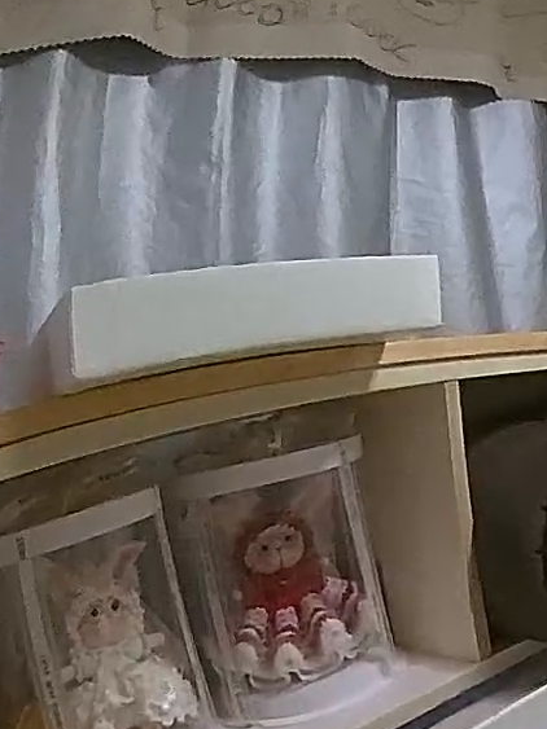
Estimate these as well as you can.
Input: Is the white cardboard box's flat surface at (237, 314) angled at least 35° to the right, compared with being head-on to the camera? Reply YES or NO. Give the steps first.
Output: Normal (right, down, forward): [0.42, 0.07, -0.90]
Result: NO
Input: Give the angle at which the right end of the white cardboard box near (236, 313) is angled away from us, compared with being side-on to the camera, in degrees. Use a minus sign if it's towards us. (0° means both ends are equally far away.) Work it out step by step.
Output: Ends: right (441, 294); left (36, 351)
Axis, left to right (right, down, forward): [0.90, -0.10, 0.42]
Result: 24
